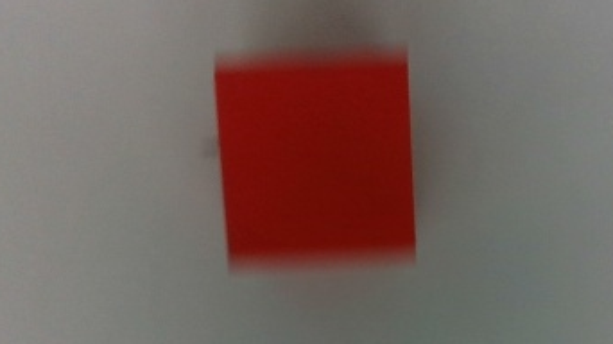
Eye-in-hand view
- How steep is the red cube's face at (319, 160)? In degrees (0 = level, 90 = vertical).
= 2°.
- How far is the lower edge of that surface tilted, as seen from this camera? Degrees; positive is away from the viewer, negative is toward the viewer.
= -3
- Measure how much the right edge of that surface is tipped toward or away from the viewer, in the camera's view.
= Toward the viewer by 1°.
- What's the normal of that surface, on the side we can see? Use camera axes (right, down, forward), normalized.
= (-0.03, -0.03, -1.00)
